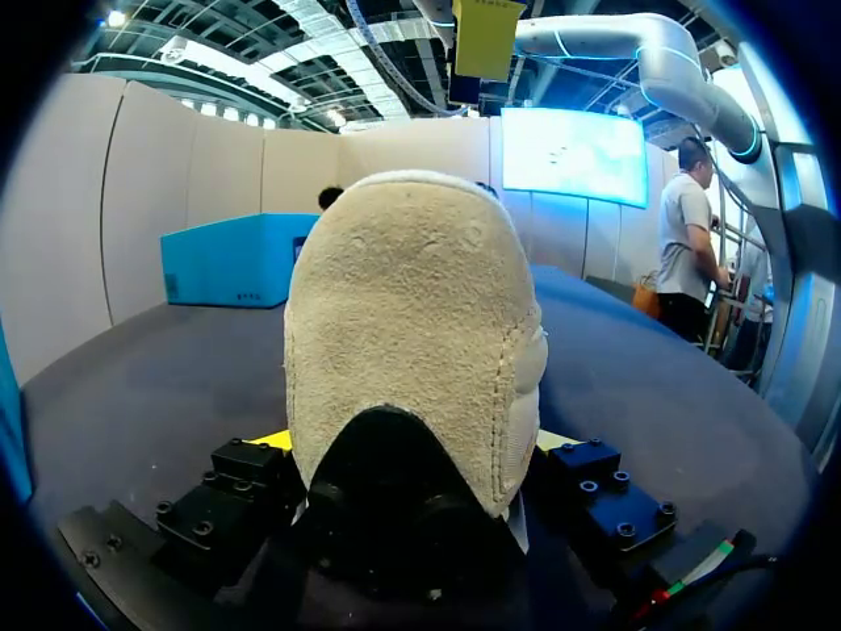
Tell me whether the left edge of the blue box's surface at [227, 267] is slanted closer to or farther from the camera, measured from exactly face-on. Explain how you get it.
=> Normal (right, down, forward): x=-0.09, y=0.34, z=-0.94
Result: farther
